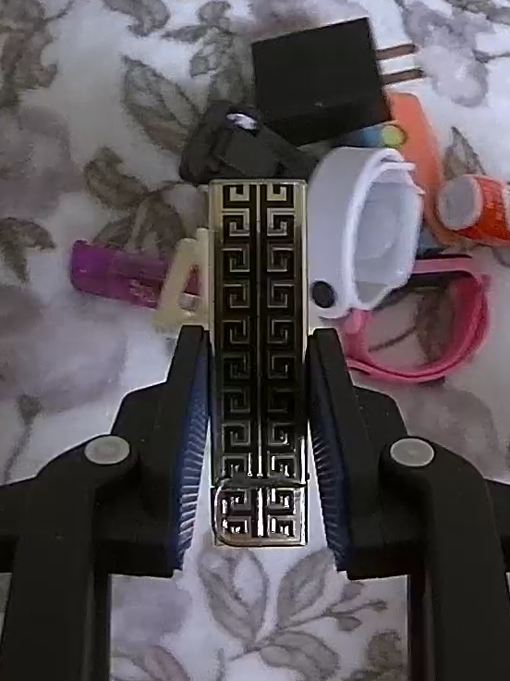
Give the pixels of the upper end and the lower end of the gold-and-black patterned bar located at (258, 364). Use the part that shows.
(257, 181) and (258, 545)
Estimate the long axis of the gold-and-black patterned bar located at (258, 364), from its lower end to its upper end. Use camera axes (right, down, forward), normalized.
[0.00, -1.00, -0.09]
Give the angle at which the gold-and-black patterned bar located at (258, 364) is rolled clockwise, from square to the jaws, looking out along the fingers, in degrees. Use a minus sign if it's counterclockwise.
0
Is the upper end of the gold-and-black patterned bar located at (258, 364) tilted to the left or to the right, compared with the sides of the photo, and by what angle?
0 degrees
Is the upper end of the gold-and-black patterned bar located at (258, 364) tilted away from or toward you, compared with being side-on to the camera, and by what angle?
9 degrees toward
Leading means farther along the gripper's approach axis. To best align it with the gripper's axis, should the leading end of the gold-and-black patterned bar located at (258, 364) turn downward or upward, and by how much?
Turn it 65 degrees down
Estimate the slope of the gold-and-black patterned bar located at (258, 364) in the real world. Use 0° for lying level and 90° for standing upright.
12 degrees
